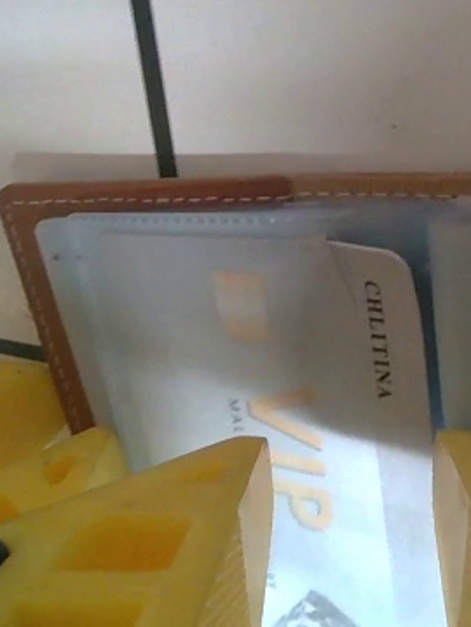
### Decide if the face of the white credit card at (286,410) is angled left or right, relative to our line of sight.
left

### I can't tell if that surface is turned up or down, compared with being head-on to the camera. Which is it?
down

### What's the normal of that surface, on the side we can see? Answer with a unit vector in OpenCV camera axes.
[-0.59, 0.41, -0.70]

